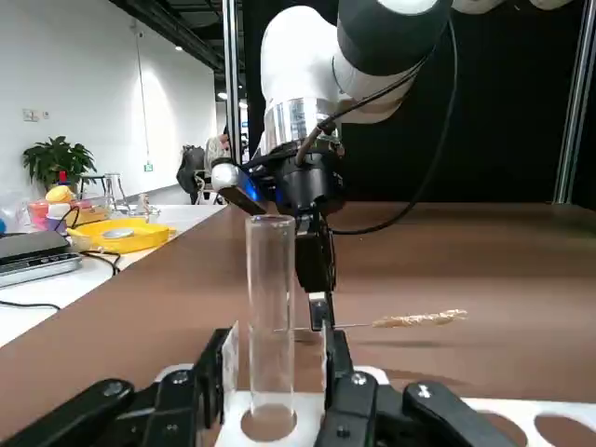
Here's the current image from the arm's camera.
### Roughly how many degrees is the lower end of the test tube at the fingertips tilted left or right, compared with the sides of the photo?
0 degrees.

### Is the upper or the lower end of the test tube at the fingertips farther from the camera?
The lower end.

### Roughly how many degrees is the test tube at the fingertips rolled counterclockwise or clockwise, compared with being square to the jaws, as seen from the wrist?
Clockwise by 2 degrees.

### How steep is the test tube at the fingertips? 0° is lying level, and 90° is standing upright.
87 degrees.

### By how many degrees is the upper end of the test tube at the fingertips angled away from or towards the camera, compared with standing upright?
Towards the camera by 2 degrees.

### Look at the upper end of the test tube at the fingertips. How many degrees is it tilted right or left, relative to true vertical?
Right by 2 degrees.

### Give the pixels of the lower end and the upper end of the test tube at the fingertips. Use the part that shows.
(269, 427) and (271, 215)

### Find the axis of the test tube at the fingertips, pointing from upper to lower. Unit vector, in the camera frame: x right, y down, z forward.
(-0.03, 0.97, 0.24)

